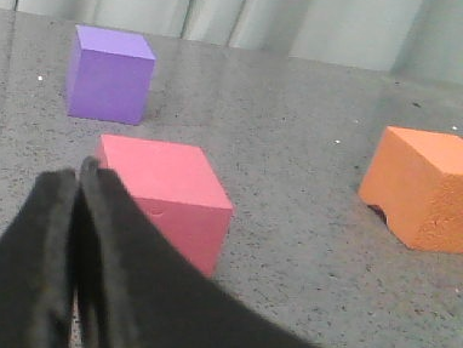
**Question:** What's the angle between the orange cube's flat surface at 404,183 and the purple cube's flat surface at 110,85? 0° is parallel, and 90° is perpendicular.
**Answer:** 86 degrees

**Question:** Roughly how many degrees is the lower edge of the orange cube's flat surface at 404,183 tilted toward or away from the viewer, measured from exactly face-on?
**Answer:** 3 degrees toward

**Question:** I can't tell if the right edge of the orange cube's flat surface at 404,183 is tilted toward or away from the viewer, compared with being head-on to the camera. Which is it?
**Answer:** Toward

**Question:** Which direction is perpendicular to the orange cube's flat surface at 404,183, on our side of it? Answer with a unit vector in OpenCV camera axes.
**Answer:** (-0.89, -0.05, -0.46)

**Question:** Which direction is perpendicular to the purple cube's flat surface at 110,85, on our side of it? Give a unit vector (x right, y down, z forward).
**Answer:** (0.30, 0.54, -0.79)

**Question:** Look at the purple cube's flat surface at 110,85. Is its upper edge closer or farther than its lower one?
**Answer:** Closer

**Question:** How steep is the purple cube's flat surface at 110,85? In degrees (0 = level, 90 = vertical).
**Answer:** 89 degrees

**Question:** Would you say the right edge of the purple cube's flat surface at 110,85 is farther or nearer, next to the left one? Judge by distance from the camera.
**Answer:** Farther

